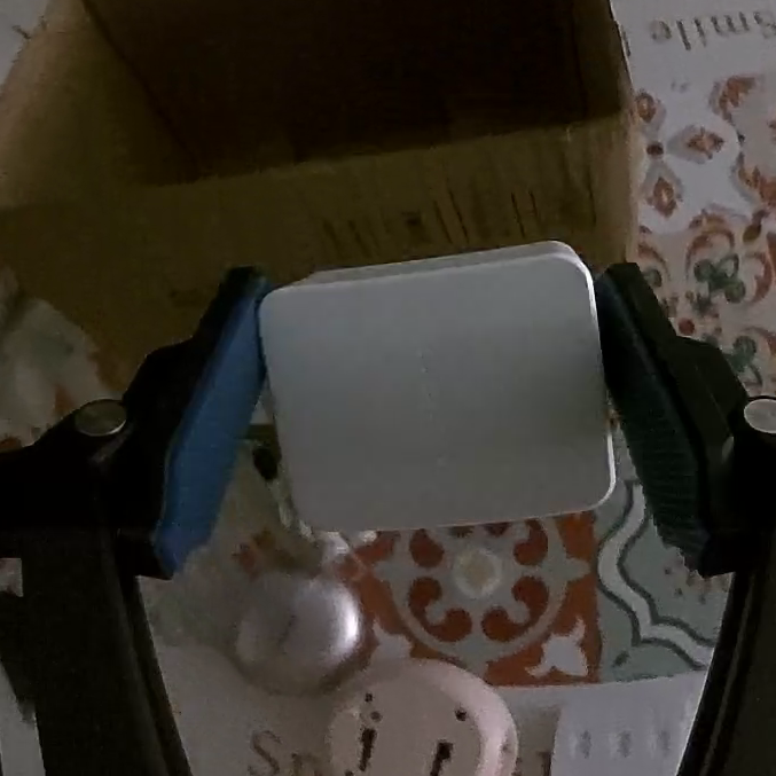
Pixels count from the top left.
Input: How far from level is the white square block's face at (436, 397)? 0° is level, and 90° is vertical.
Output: 31 degrees
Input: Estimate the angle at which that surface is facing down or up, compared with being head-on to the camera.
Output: 12 degrees down
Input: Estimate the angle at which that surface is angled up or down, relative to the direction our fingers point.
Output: 27 degrees up
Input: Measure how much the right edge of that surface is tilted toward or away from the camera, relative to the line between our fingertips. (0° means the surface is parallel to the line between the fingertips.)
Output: 6 degrees toward the camera
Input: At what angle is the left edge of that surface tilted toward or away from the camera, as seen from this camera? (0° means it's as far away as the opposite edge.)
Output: 5 degrees away from the camera
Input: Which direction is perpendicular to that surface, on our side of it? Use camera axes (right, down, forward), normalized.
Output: [-0.15, 0.19, -0.97]
